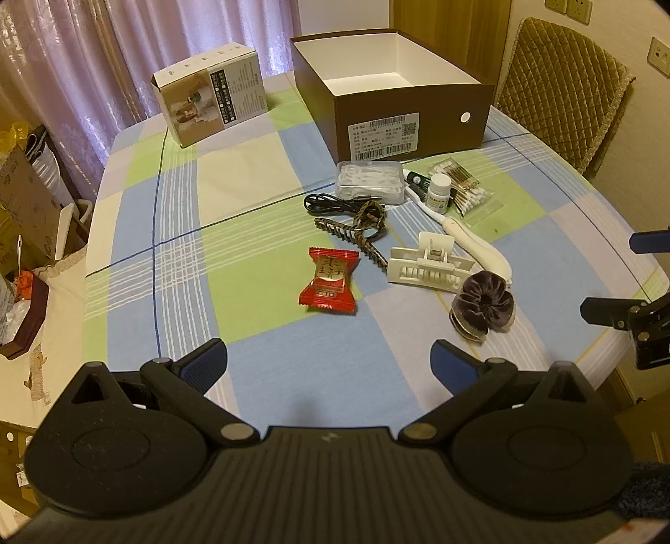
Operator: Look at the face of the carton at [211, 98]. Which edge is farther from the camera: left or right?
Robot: right
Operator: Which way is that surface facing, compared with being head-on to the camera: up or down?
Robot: down
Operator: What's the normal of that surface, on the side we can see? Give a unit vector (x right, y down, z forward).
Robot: (0.55, 0.69, -0.47)
